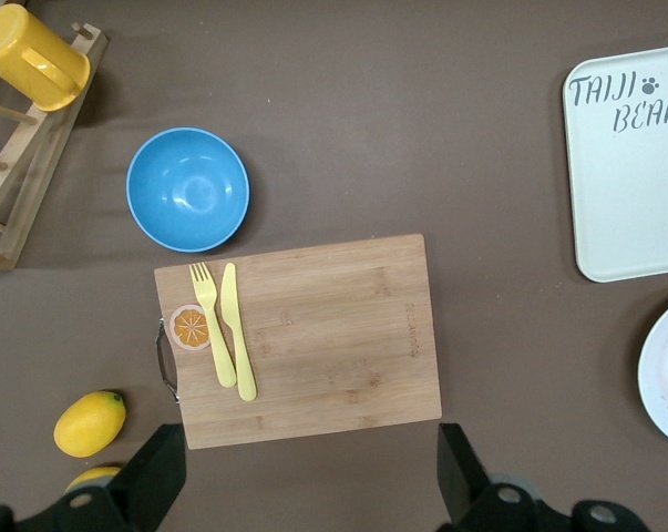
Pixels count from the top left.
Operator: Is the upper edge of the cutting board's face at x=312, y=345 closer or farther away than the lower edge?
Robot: Closer
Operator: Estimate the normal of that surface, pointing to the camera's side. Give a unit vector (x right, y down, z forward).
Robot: (0.00, 0.12, -0.99)
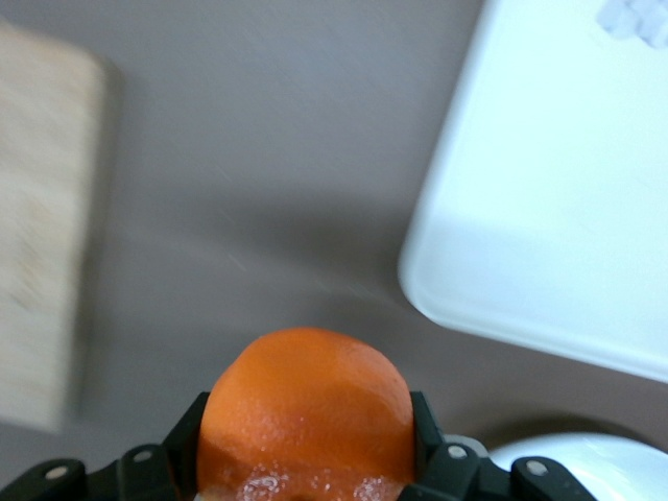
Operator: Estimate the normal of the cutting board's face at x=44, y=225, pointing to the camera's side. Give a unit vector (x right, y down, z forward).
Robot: (-0.01, 0.26, -0.96)
